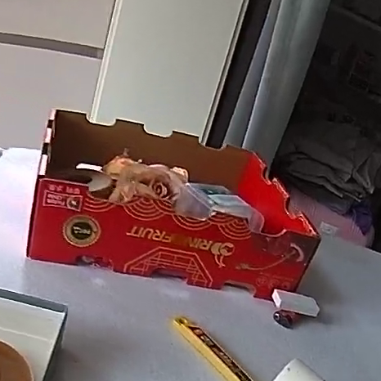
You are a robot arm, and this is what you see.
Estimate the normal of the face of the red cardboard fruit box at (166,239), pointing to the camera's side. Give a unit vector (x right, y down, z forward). x=0.17, y=0.44, z=-0.88
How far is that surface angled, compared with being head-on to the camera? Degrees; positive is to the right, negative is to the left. 9
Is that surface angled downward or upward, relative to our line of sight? down
